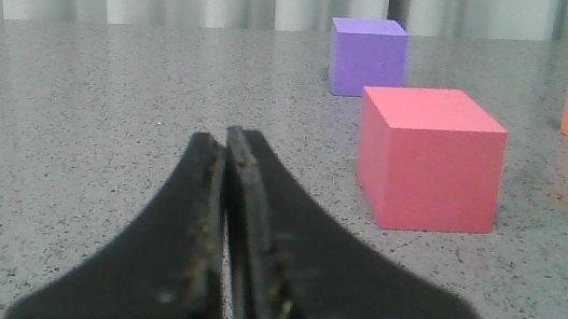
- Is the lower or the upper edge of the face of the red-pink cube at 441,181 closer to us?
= The upper edge.
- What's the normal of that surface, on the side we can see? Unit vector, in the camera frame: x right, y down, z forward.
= x=0.04, y=0.47, z=-0.88
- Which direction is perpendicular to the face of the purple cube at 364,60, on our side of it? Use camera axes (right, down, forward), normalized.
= x=0.00, y=0.48, z=-0.88
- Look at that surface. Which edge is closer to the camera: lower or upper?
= The upper edge.
